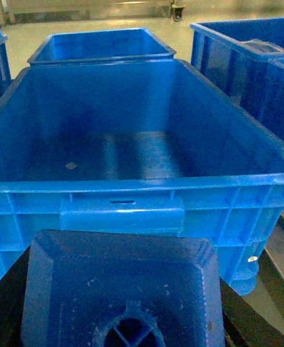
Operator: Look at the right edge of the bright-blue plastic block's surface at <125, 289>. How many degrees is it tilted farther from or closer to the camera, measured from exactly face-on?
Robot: 6° farther
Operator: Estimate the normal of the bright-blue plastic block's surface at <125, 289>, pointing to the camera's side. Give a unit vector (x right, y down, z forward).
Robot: x=0.15, y=-0.27, z=-0.95
